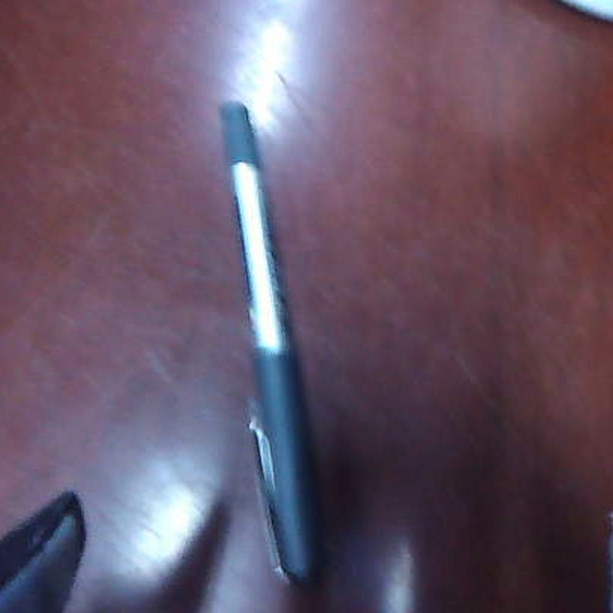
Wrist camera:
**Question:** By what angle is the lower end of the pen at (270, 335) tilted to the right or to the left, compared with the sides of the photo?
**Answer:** 8° right

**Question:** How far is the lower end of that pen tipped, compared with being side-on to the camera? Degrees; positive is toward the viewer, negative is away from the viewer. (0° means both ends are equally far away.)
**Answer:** 17

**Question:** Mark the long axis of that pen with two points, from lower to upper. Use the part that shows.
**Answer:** (303, 584) and (237, 102)

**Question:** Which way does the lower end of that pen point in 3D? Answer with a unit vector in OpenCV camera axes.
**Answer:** x=0.15, y=0.94, z=-0.29

